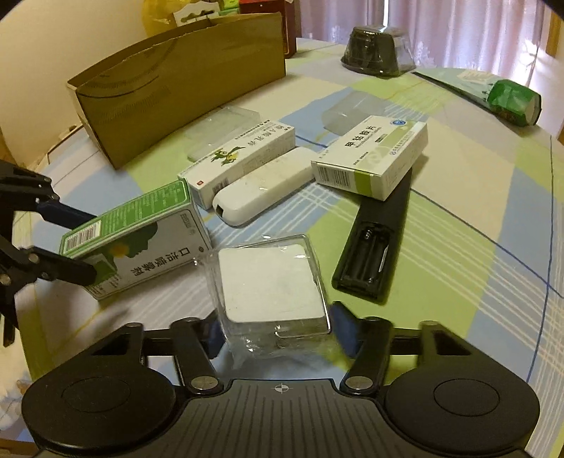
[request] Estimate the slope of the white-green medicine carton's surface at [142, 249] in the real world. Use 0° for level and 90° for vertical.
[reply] 86 degrees.
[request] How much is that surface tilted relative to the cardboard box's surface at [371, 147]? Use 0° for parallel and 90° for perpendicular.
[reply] 80 degrees.
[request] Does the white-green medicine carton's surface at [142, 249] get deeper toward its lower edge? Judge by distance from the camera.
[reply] Yes.
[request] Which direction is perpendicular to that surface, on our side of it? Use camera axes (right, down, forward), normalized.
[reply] (0.40, 0.66, -0.63)
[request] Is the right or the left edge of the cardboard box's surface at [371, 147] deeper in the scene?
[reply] Left.
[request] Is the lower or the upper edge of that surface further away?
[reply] Upper.
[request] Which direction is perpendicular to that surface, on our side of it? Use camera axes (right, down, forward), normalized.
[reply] (-0.28, -0.72, -0.64)
